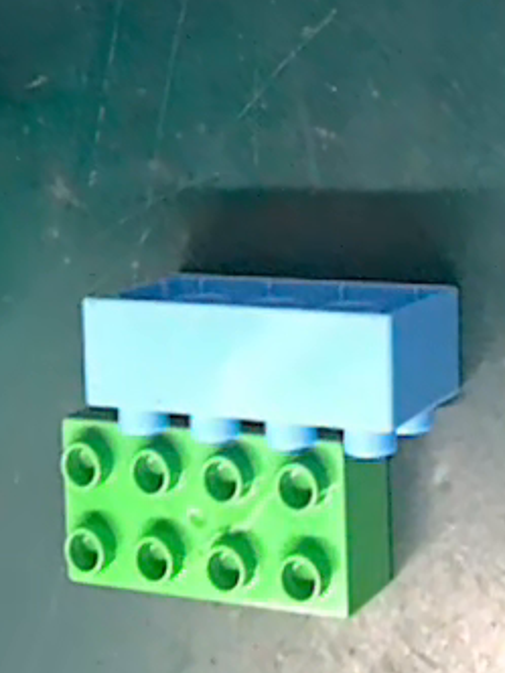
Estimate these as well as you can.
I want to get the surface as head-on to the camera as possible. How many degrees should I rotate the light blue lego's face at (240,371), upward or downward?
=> turn it 10 degrees up
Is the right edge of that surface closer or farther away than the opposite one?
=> closer
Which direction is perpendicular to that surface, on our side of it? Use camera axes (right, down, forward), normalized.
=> (-0.50, 0.13, -0.86)
